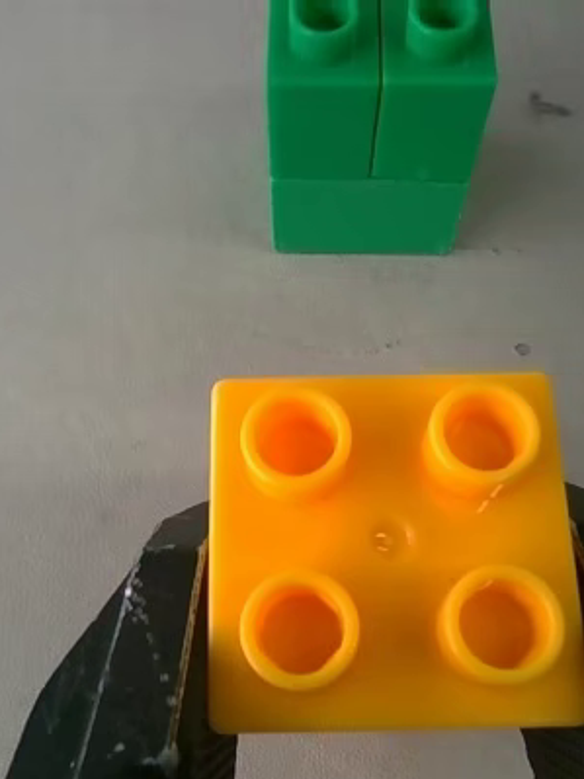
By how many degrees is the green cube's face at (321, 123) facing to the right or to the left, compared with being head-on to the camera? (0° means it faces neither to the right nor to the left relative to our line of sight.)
1 degree right
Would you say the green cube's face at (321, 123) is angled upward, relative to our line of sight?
no
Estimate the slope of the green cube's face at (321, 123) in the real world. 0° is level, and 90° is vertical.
85 degrees
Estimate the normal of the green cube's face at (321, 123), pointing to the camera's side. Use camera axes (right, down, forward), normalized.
x=0.00, y=0.87, z=-0.49
